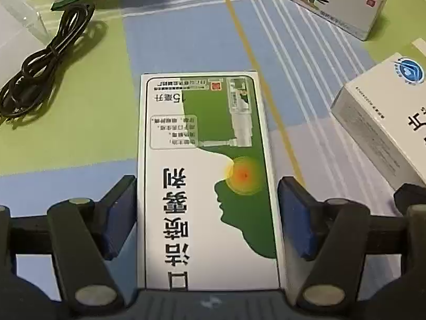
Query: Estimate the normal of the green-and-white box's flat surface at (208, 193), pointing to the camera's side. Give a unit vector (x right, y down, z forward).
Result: [0.04, -0.47, -0.88]
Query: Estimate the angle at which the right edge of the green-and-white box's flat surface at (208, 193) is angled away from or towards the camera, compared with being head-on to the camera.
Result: away by 2°
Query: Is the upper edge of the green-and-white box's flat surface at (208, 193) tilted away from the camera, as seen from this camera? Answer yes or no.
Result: yes
